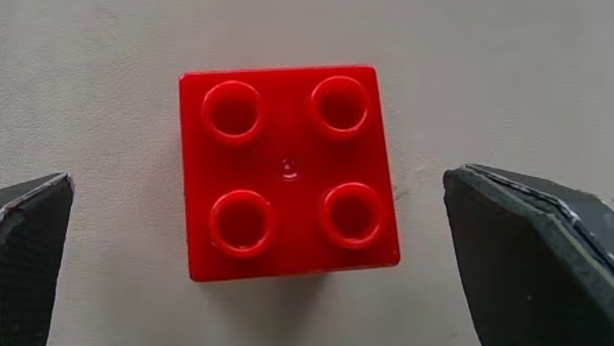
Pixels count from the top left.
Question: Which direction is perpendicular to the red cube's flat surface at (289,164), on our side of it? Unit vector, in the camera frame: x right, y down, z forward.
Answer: (0.23, -0.11, -0.97)

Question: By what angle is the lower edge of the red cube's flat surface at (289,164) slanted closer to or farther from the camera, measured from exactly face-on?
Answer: Closer to the camera by 7°

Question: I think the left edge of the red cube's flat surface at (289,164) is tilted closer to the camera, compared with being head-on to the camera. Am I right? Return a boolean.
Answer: True

